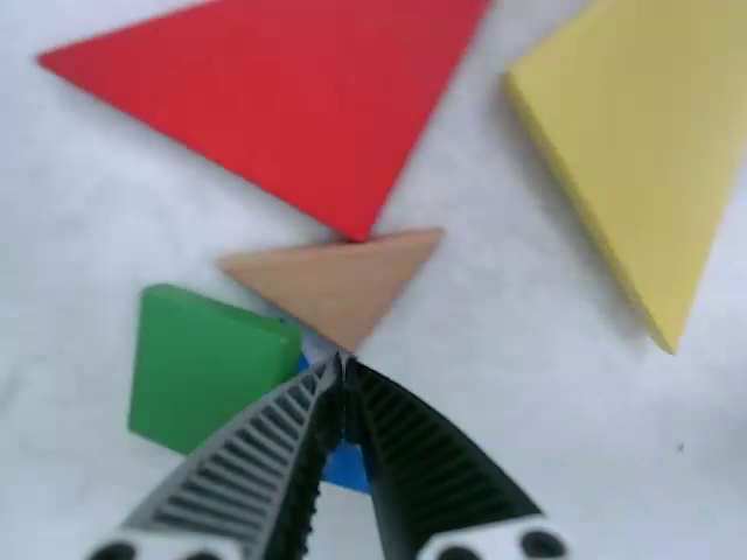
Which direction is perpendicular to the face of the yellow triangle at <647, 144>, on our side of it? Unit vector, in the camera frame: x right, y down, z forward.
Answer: (0.03, 0.24, -0.97)
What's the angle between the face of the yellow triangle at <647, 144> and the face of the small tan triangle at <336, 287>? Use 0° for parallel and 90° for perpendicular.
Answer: 3 deg
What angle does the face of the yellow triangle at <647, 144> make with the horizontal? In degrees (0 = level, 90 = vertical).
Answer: 2 deg
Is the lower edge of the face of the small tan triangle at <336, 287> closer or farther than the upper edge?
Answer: Farther
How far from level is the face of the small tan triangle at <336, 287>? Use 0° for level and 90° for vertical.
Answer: 2 deg
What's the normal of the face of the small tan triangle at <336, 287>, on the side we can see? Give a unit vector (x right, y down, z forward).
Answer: (-0.03, 0.26, -0.96)
